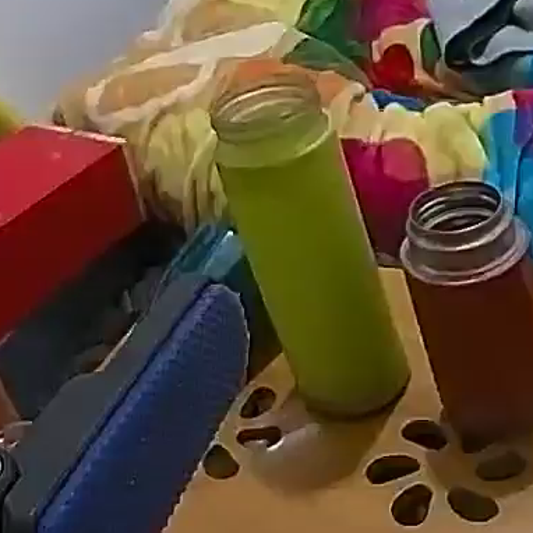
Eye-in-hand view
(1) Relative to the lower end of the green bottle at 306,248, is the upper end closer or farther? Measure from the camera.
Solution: Closer.
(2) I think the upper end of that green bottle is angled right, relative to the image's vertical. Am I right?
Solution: No.
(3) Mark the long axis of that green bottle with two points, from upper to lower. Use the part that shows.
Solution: 255,79 and 367,414
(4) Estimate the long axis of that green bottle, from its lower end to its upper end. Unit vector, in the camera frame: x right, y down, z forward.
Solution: [-0.29, -0.82, -0.50]
